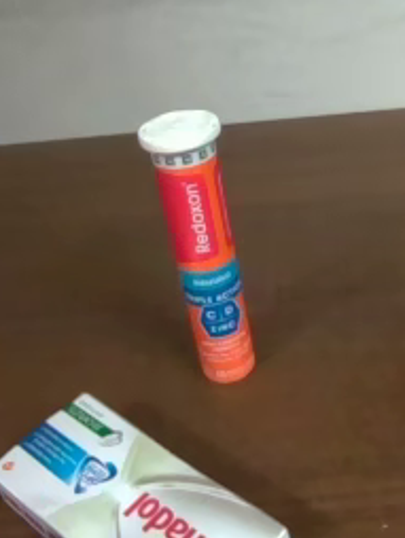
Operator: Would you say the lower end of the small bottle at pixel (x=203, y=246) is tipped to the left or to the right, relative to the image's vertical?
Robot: to the right
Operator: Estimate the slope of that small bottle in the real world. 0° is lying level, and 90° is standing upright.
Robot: 86 degrees
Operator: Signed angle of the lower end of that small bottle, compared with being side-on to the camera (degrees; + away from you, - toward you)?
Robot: 37
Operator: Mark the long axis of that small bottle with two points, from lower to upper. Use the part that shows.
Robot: (x=231, y=382) and (x=176, y=111)
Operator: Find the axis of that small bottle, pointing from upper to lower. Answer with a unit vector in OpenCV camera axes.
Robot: (0.17, 0.78, 0.61)
